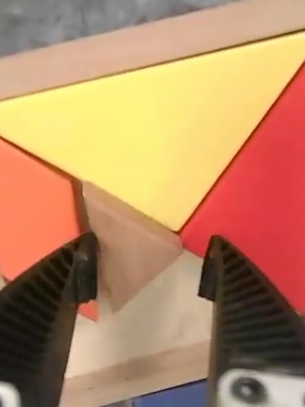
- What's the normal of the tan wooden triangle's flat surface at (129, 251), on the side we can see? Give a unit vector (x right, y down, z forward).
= (0.00, 0.53, -0.85)
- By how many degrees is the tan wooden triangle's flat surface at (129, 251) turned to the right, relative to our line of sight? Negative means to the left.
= -3
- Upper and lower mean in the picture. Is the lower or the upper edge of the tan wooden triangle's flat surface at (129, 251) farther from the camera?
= The lower edge
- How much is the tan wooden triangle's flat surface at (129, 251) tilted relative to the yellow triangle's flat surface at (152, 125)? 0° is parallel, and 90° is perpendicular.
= 15°
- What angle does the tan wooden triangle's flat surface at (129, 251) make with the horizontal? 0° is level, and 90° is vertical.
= 16°
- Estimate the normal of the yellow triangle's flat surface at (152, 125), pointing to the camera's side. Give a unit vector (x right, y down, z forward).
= (0.24, 0.42, -0.88)
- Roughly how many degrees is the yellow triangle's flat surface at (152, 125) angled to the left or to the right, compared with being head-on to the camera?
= 14° to the right
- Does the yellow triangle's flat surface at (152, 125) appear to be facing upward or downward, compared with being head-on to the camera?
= Downward
